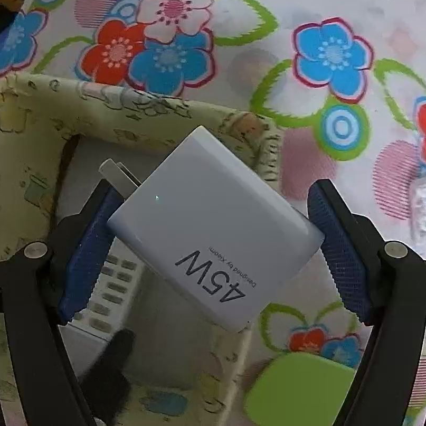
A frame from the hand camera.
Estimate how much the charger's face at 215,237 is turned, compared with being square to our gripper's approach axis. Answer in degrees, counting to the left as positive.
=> 0
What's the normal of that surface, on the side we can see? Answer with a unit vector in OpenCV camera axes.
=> x=-0.01, y=0.03, z=-1.00
